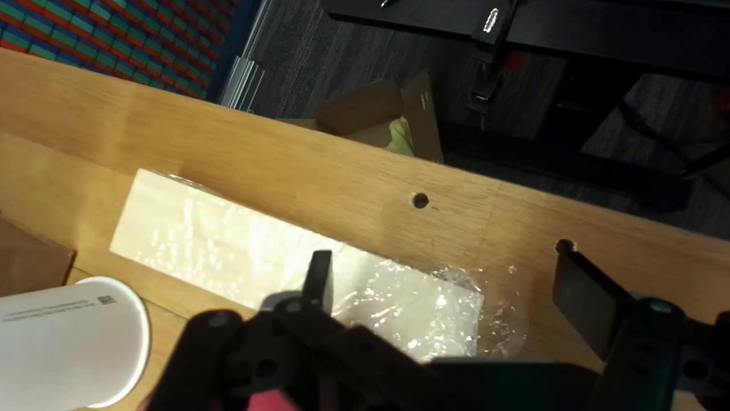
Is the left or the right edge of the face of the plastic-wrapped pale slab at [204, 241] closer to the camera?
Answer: the right edge
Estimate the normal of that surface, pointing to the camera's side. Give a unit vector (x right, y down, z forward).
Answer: x=-0.15, y=-0.03, z=-0.99
